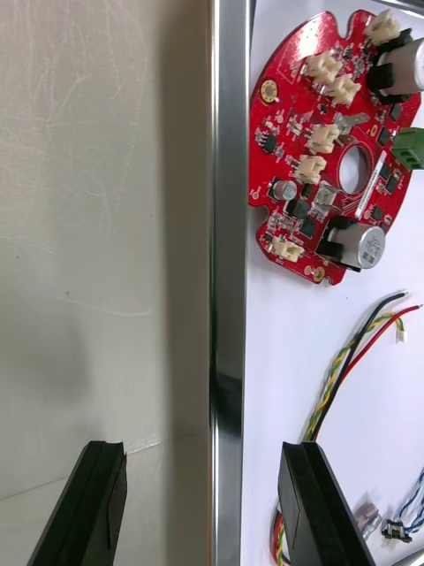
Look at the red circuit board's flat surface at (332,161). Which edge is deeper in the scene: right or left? The right edge
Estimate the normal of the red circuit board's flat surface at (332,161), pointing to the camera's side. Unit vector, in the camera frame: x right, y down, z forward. x=0.55, y=0.27, z=-0.79
